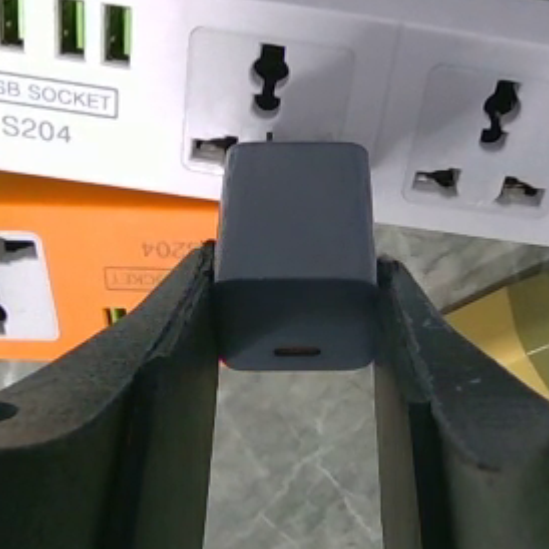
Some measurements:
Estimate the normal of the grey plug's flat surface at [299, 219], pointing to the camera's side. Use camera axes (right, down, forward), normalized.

x=0.01, y=-0.65, z=-0.76

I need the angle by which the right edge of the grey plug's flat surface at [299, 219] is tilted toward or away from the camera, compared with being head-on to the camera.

Away from the camera by 2 deg

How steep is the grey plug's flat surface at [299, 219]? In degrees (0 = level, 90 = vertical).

78 deg

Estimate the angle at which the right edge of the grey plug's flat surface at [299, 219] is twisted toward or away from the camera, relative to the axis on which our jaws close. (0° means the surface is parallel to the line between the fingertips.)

Away from the camera by 3 deg

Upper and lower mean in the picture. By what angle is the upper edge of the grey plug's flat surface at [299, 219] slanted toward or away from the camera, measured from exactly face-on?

Away from the camera by 45 deg

